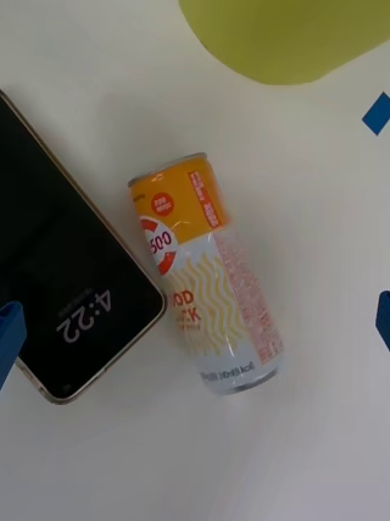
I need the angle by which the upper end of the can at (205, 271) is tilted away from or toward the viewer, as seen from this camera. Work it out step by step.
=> Ends: upper (163, 165); lower (251, 386)
Axis, lower to upper (right, down, forward): [-0.37, -0.92, -0.07]
Result: 6° toward.
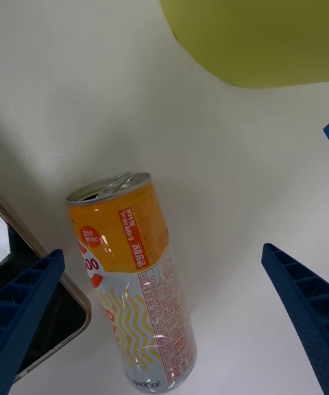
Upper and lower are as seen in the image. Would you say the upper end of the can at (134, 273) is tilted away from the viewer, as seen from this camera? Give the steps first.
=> Ends: upper (105, 178); lower (170, 389)
Axis, lower to upper (right, down, forward): [-0.25, -0.93, -0.26]
Result: No.
